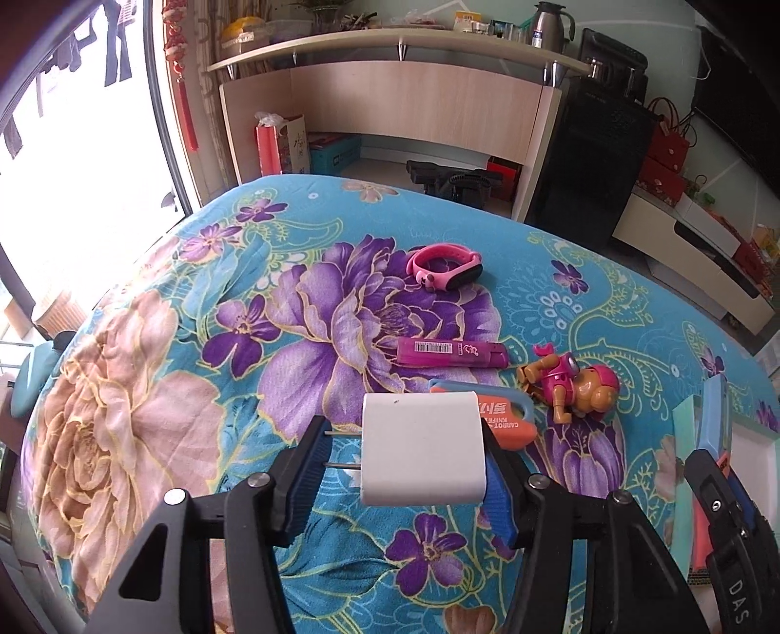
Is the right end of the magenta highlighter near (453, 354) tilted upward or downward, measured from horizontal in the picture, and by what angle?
down by 2 degrees

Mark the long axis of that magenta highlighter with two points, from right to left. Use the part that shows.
(509, 355) and (397, 352)

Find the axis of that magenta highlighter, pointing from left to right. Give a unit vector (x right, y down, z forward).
(1.00, 0.03, -0.02)

